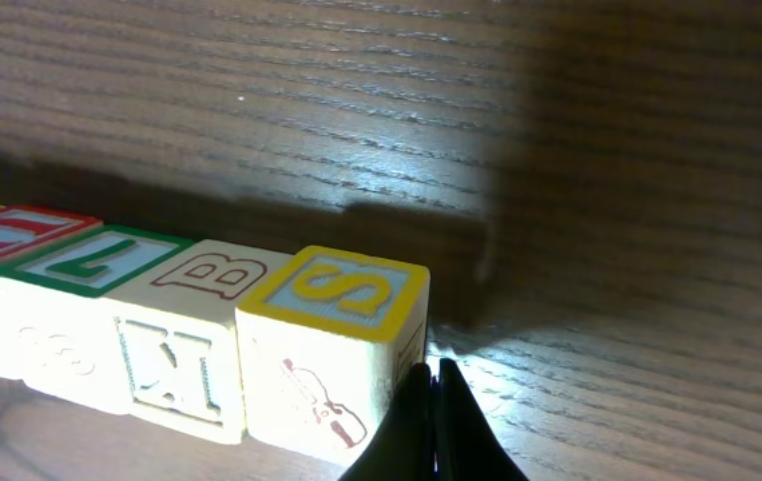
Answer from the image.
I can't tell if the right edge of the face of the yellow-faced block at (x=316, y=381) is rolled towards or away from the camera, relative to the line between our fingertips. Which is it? Towards the camera.
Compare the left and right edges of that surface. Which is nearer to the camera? The right edge.
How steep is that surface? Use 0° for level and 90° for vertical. 2°.
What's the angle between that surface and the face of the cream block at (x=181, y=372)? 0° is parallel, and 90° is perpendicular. 2°.
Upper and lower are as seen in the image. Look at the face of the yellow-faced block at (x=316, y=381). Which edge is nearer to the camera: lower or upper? The upper edge.
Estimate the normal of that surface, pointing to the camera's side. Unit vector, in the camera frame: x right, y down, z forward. (-0.34, 0.33, -0.88)
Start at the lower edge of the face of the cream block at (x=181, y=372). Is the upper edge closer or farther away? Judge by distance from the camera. Closer.
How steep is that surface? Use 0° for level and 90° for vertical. 3°.
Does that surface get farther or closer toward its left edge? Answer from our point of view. Farther.
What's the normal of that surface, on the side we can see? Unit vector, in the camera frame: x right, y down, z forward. (-0.31, 0.32, -0.89)
